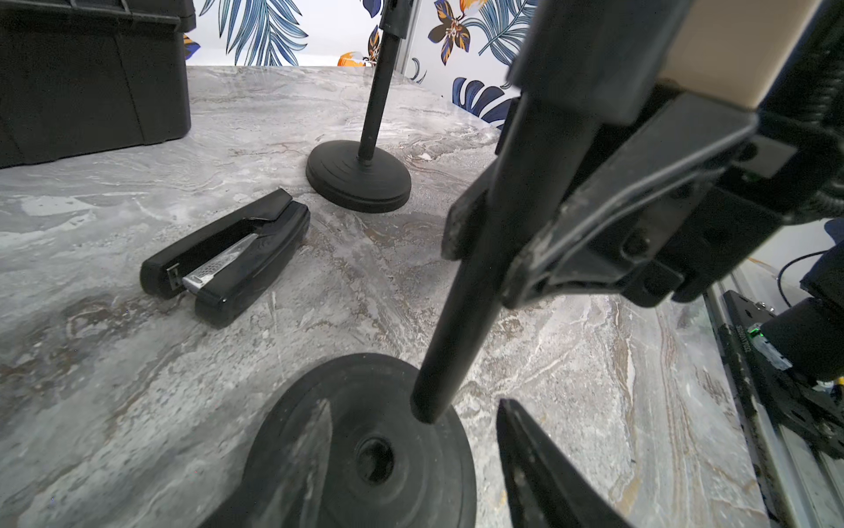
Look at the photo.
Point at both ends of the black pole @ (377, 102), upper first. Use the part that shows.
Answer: (392, 34) and (363, 162)
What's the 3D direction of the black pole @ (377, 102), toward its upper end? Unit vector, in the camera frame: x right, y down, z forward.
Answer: [0.33, -0.73, -0.59]
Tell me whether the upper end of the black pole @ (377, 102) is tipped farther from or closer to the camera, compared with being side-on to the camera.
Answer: closer
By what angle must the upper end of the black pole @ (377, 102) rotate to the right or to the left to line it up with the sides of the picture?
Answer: turn it 13° left
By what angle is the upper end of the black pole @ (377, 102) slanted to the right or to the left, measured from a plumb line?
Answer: 2° right
